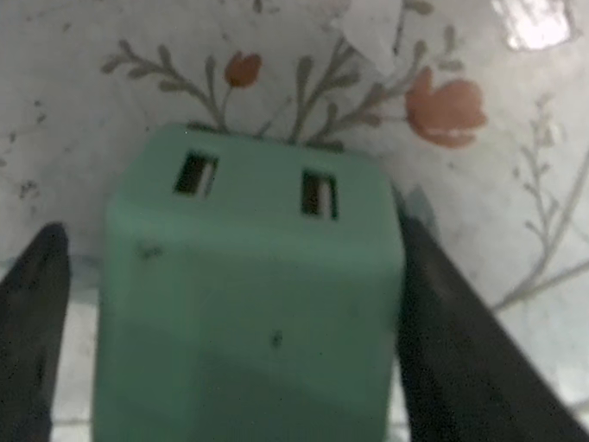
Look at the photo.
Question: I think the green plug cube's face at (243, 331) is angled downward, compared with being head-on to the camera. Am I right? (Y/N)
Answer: Y

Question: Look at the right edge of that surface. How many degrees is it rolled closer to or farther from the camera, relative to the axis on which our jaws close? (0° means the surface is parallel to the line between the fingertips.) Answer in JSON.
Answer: {"direction": "closer", "degrees": 7}

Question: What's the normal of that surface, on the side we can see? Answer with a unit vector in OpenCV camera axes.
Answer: x=0.00, y=0.49, z=-0.87

